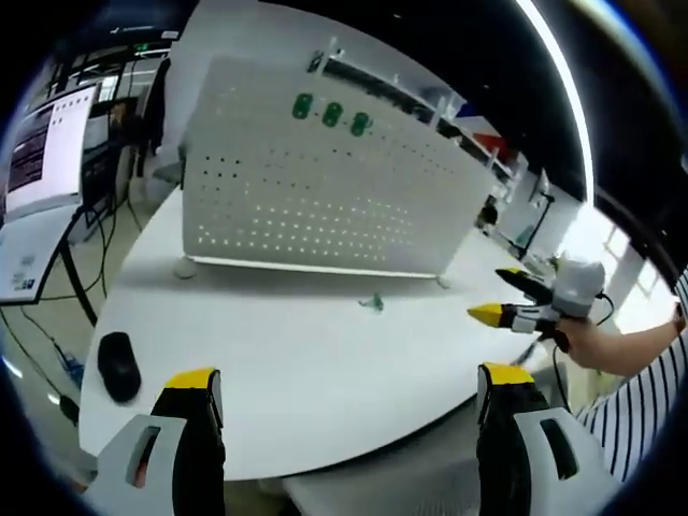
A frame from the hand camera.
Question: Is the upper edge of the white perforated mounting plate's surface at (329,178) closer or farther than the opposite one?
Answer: closer

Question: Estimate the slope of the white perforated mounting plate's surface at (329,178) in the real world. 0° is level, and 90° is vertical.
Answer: 90 degrees

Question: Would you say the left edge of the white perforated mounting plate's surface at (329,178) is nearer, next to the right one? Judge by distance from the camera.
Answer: yes

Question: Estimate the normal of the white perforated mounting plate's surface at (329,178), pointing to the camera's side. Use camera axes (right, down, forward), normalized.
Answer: x=0.33, y=0.58, z=-0.74

